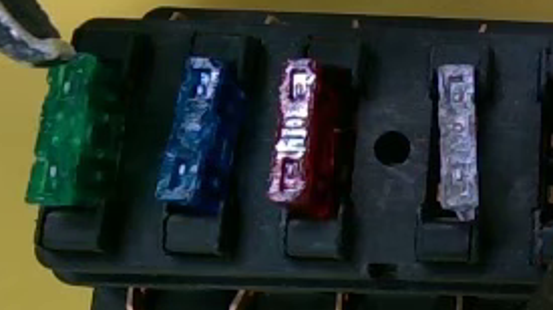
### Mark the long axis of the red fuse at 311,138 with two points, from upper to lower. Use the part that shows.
316,59 and 305,218

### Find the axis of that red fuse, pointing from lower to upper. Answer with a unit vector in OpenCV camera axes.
[0.06, -0.97, 0.22]

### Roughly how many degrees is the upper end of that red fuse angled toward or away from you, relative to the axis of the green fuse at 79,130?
3 degrees away.

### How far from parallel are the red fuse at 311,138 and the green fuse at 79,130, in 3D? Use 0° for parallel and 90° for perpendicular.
3 degrees.

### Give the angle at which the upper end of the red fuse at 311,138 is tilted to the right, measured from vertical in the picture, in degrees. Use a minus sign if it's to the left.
4

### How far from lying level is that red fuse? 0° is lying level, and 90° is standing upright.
2 degrees.

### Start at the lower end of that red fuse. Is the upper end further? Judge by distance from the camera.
Yes.

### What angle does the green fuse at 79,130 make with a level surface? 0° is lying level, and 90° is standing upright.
1 degree.

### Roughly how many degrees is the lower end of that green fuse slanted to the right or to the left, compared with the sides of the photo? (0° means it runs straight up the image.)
9 degrees left.

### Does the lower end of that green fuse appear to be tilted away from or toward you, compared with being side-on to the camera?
Toward.

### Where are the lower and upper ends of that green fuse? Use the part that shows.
67,207 and 91,55

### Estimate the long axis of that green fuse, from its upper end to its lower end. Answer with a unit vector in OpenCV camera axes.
[-0.07, 0.98, -0.17]

